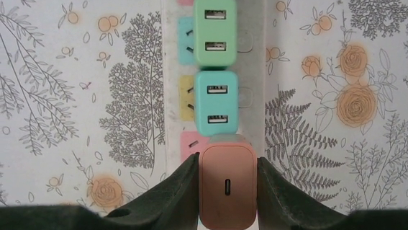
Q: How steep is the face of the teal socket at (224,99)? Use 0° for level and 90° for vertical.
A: 3 degrees.
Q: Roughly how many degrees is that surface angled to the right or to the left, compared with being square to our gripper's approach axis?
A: Right by 12 degrees.
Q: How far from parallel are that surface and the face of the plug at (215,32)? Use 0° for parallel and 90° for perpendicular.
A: 3 degrees.
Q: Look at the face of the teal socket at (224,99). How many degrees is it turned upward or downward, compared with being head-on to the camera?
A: Down by 1 degree.
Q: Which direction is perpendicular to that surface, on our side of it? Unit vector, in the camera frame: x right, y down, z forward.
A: [0.05, 0.07, -1.00]
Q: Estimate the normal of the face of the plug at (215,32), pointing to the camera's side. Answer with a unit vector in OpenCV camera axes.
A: [0.01, 0.10, -0.99]
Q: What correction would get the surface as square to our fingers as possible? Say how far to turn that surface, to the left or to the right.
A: Turn it left by 9 degrees.
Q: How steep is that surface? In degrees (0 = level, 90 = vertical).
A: 0 degrees.
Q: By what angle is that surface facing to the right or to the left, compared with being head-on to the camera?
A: Right by 3 degrees.
